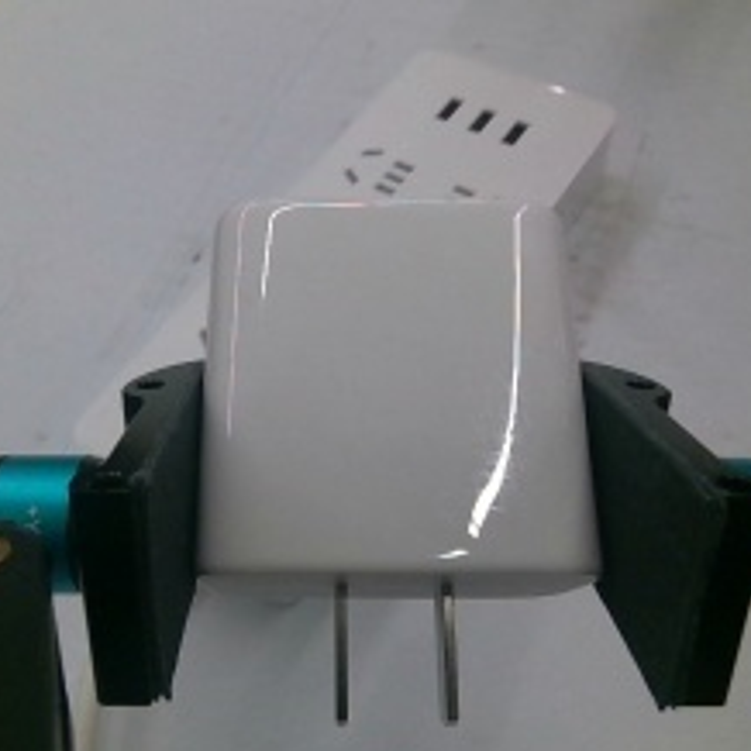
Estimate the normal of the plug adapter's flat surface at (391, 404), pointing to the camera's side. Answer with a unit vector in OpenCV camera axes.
(0.02, -0.32, -0.95)
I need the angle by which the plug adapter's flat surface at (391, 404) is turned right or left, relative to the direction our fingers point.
4° left.
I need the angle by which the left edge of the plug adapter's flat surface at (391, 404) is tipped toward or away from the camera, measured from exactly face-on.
2° toward.
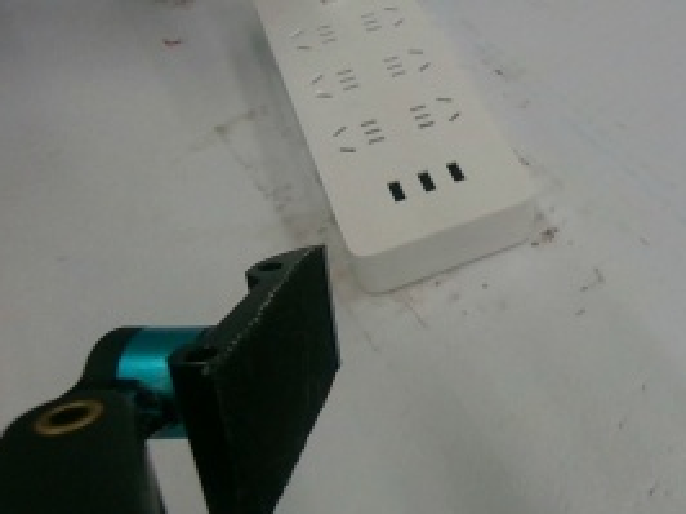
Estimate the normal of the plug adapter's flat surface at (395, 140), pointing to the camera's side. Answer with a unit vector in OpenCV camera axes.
(-0.23, -0.58, -0.78)
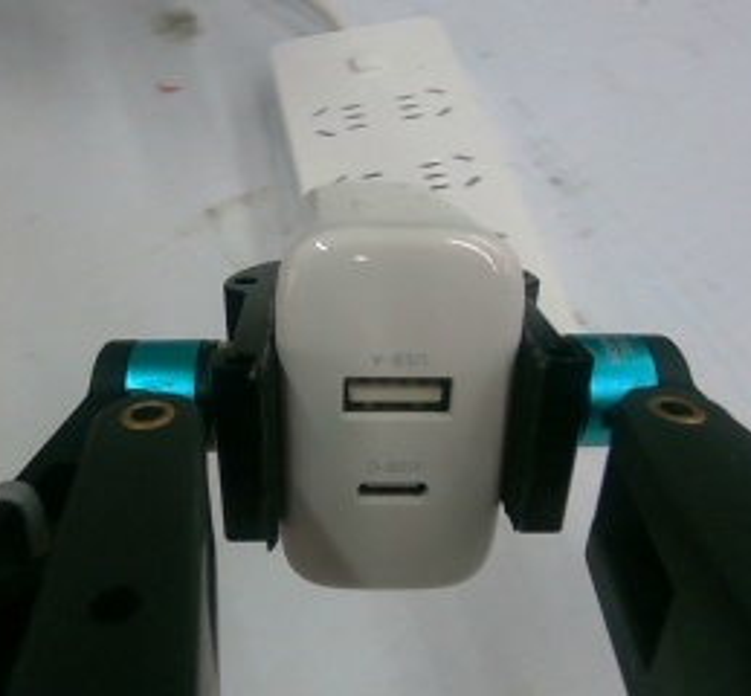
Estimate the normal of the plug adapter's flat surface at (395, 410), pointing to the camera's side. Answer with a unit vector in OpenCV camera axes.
(0.07, 0.28, -0.96)
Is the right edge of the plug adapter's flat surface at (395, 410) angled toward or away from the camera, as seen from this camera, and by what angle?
6° away.
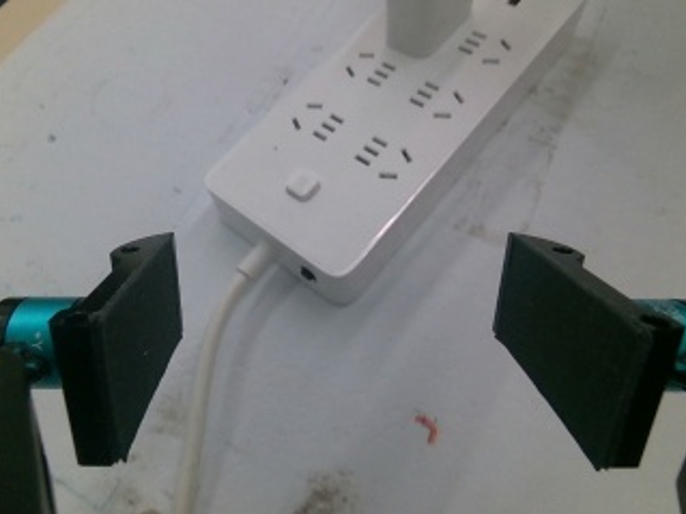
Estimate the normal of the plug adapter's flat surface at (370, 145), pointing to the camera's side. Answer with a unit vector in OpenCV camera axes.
(-0.04, -0.48, -0.87)
